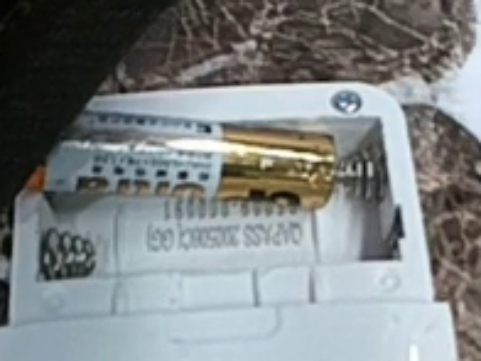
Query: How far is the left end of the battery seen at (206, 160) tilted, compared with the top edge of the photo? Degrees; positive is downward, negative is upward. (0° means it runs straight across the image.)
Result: -4
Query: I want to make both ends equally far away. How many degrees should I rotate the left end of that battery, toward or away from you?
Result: turn it toward me by 3°
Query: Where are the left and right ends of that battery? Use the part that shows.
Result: (29, 152) and (383, 177)
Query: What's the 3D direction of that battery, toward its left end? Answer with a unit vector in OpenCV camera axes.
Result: [-1.00, -0.08, 0.01]
